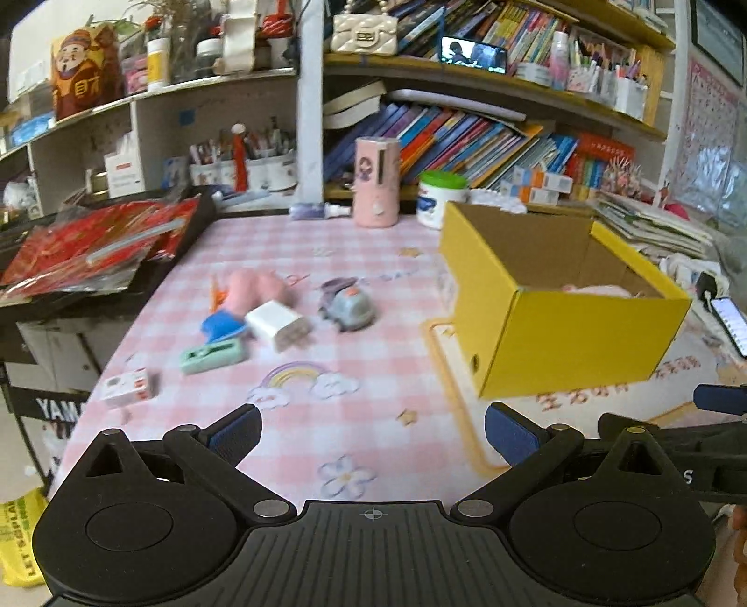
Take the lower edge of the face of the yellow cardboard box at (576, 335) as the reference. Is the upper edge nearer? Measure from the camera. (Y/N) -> Y
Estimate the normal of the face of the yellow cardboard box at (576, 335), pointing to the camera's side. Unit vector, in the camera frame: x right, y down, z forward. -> (0.05, 0.57, -0.82)
